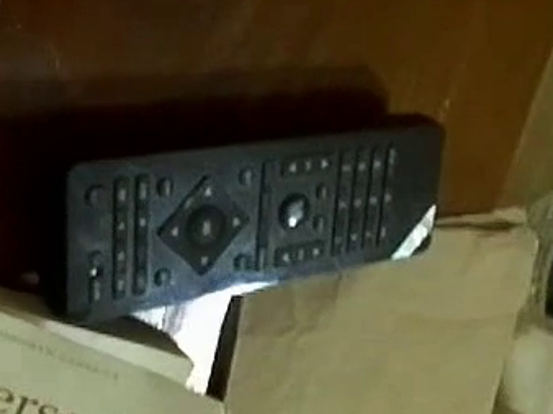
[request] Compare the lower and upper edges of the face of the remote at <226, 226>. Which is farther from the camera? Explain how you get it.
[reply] Normal (right, down, forward): [0.63, 0.28, -0.73]
Result: lower
